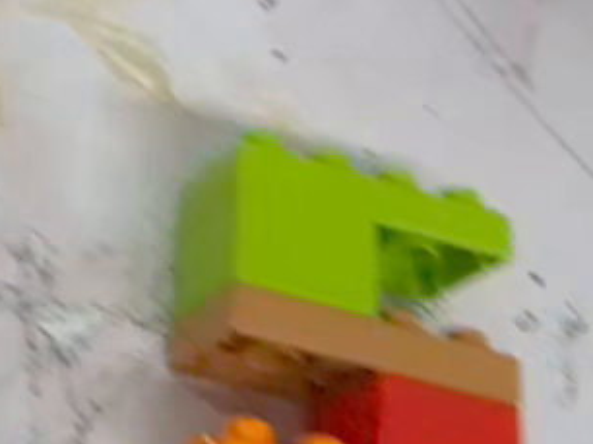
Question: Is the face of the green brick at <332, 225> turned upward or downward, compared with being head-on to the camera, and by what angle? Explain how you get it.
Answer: Normal (right, down, forward): [0.48, -0.34, -0.81]
Result: 23° up

